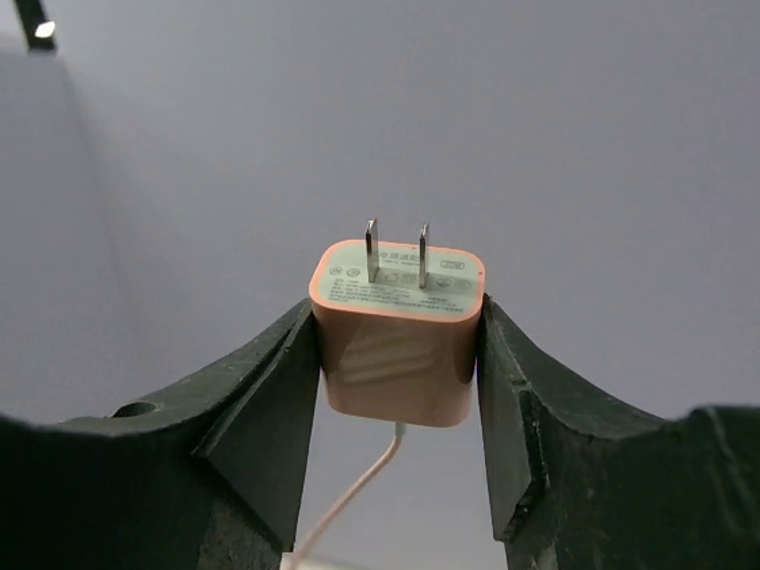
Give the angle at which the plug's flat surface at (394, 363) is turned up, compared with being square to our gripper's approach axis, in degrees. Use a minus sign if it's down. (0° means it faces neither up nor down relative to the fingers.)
16
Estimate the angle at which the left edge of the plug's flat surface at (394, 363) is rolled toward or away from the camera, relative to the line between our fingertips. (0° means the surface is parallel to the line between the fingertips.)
Away by 8 degrees.
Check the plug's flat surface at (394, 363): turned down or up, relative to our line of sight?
Down.
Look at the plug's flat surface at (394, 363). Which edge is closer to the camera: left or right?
Right.
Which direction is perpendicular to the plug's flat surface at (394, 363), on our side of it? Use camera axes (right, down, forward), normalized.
[-0.21, 0.61, -0.77]
